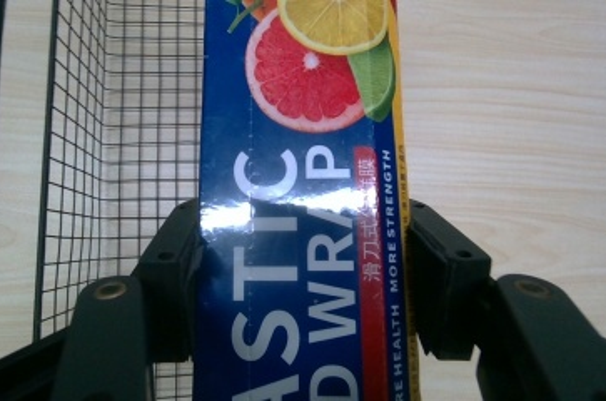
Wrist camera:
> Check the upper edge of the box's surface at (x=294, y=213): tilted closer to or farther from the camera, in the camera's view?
Farther.
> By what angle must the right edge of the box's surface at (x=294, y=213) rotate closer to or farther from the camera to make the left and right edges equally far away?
Turn it closer to the camera by 5 degrees.
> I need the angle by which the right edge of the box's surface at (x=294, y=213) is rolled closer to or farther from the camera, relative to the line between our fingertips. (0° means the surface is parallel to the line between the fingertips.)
0 degrees.
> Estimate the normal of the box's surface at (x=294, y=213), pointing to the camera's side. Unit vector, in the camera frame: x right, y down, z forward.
[0.11, -0.17, -0.98]
